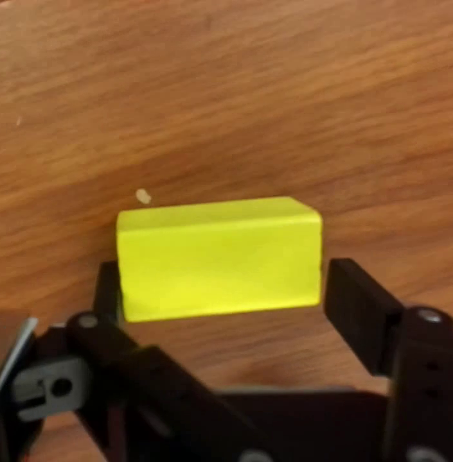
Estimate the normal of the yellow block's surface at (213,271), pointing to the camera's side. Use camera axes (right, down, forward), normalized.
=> [0.17, 0.27, -0.95]
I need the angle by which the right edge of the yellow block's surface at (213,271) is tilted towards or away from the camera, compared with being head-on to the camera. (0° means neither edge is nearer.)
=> 9° away.
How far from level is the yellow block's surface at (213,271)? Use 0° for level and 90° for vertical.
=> 2°.
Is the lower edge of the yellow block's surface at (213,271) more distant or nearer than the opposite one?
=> More distant.
